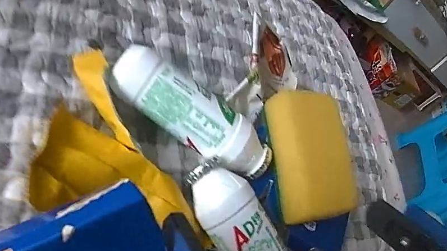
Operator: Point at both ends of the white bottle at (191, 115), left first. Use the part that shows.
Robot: (116, 62) and (264, 171)
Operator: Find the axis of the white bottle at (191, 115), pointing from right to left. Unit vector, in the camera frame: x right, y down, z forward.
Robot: x=-0.77, y=-0.58, z=-0.26
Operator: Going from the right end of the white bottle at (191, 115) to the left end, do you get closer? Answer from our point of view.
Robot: yep
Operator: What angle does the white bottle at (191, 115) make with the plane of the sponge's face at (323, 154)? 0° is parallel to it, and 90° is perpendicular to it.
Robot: 1 degree
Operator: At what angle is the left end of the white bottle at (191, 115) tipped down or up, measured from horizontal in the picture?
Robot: up by 37 degrees
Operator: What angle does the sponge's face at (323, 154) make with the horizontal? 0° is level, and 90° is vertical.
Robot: 6 degrees
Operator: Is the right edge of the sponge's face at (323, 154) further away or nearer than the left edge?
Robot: further away
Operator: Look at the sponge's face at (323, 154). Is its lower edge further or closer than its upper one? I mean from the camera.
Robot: closer
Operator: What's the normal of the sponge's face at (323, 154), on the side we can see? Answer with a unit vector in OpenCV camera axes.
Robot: x=0.52, y=-0.39, z=-0.76
